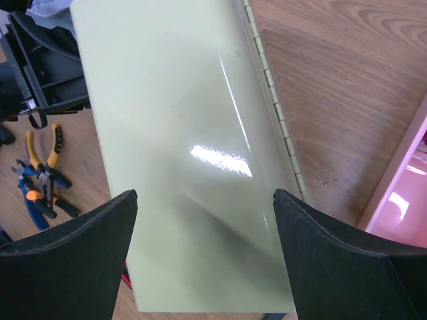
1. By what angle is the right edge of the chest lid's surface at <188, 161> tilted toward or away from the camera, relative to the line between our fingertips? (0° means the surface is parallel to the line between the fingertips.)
27° toward the camera
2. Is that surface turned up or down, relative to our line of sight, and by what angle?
2° down
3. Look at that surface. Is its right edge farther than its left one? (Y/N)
N
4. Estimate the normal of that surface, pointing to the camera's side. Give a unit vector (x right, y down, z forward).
(-0.47, 0.03, -0.88)
